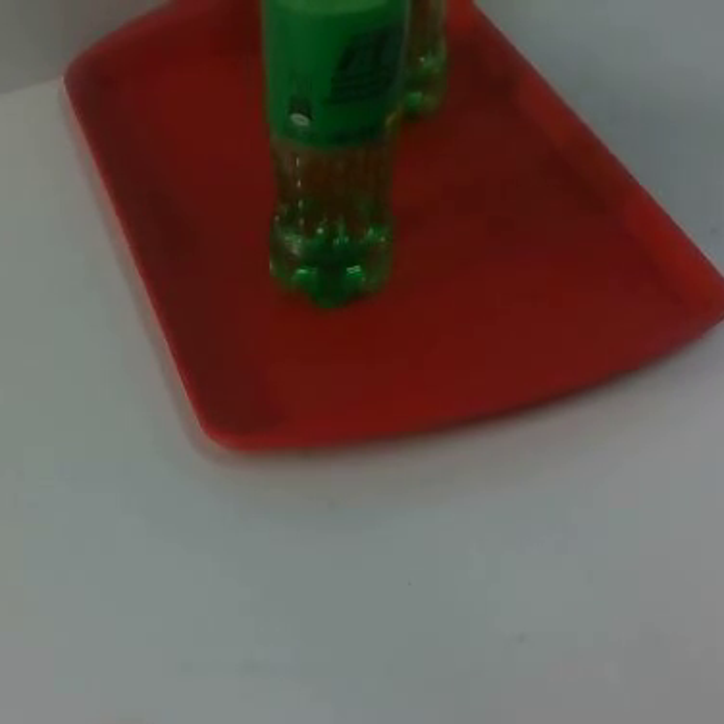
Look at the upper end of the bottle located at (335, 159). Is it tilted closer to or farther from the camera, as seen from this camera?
Closer
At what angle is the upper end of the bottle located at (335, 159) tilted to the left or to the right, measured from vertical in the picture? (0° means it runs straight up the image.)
2 degrees right
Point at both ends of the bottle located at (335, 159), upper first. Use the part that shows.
(342, 0) and (329, 307)
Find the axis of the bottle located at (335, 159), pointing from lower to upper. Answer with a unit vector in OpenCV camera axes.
(0.04, -0.62, -0.78)
